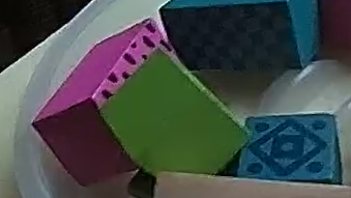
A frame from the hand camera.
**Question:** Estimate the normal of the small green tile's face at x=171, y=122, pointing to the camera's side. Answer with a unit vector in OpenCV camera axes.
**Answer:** x=-0.08, y=0.02, z=-1.00

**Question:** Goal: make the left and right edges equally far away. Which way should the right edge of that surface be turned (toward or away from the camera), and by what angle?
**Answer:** turn it 5 deg away from the camera

